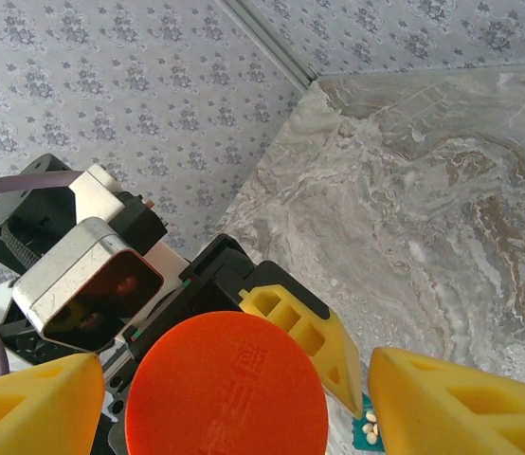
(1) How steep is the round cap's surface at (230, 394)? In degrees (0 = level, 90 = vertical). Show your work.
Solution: Normal (right, down, forward): [0.04, -0.40, -0.92]
Up: [-0.67, -0.47, -0.58]
Result: 46°.
